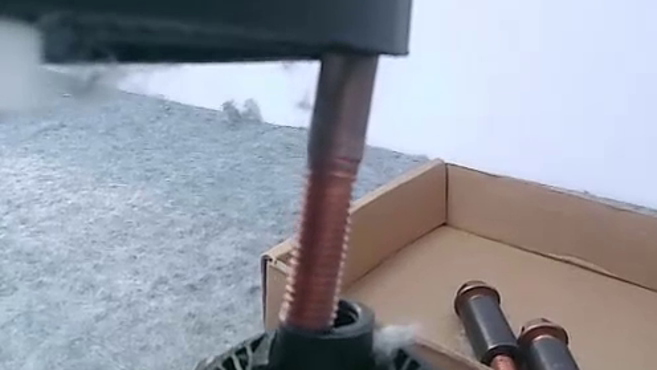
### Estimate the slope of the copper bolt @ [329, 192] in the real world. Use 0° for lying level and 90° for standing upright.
77 degrees

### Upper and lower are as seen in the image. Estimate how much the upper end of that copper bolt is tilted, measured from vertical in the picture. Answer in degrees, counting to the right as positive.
10

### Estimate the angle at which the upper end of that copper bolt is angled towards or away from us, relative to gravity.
10 degrees away

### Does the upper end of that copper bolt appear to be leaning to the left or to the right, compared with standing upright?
Right

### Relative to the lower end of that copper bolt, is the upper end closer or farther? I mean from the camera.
Closer

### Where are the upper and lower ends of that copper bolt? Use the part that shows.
[353, 53] and [305, 329]

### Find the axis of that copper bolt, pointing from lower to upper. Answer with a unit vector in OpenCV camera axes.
(0.17, -0.96, -0.22)

